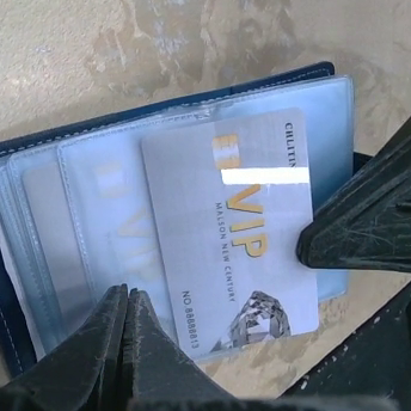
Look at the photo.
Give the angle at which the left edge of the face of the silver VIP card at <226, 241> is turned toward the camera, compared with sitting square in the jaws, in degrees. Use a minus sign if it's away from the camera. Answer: 8
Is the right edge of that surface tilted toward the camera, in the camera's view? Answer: No
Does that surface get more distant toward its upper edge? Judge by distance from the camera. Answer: No
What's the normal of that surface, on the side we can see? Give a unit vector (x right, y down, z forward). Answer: (0.26, 0.22, -0.94)
